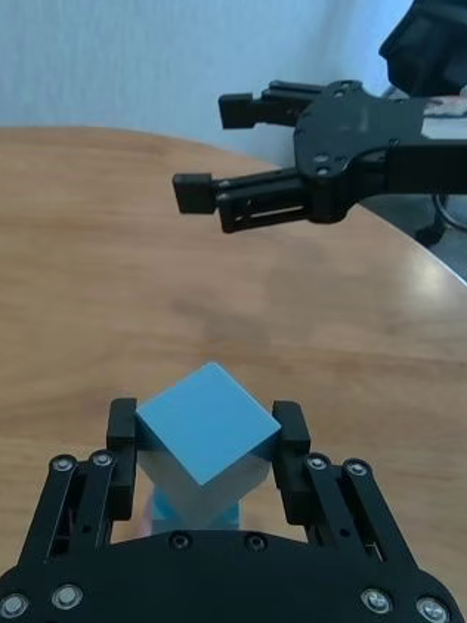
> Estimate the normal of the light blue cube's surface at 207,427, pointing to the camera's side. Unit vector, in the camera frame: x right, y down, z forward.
x=0.07, y=-0.70, z=-0.71
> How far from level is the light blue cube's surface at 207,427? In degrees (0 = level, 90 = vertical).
3°.
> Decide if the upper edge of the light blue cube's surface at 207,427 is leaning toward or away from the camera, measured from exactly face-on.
Away.
